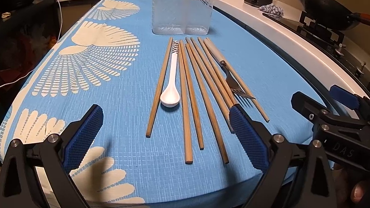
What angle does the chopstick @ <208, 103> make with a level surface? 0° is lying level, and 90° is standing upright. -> 0 deg
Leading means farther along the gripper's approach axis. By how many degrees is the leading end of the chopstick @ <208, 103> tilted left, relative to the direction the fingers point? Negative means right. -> 3
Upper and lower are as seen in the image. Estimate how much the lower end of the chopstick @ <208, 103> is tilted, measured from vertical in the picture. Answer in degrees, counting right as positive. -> 18
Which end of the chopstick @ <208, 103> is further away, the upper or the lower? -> the upper end
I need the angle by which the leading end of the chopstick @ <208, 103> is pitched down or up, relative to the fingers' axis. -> 16 deg up
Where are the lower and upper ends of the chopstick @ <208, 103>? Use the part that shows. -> <226, 163> and <186, 43>
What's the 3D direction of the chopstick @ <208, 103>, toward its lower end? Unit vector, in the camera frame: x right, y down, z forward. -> x=0.14, y=0.73, z=-0.67
